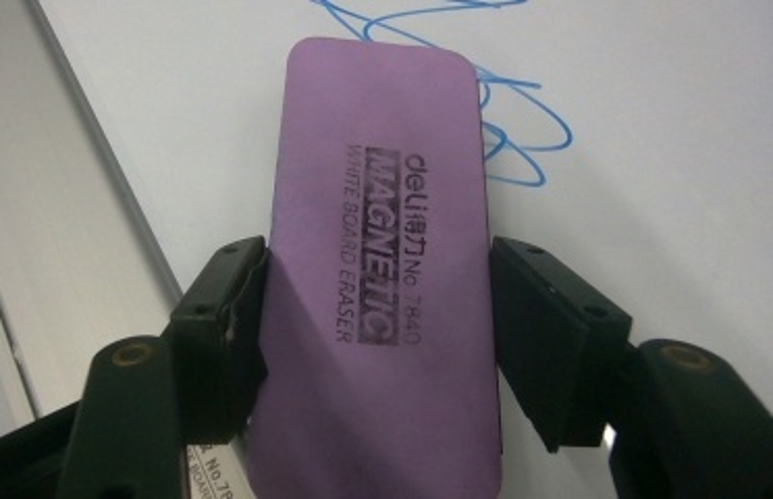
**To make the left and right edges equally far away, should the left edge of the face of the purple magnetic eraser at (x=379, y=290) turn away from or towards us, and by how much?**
turn it away from us by 7°

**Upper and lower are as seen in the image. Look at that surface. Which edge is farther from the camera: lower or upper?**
upper

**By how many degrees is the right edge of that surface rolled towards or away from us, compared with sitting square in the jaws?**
away by 1°

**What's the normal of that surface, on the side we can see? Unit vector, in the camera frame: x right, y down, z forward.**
(0.14, -0.29, -0.95)

